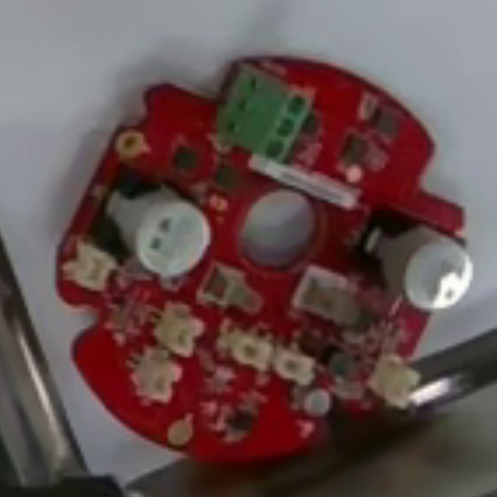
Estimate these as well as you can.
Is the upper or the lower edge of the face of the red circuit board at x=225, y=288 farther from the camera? the lower edge
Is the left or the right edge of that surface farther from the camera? the right edge
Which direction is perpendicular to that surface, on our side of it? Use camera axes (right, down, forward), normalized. [0.51, 0.35, -0.79]
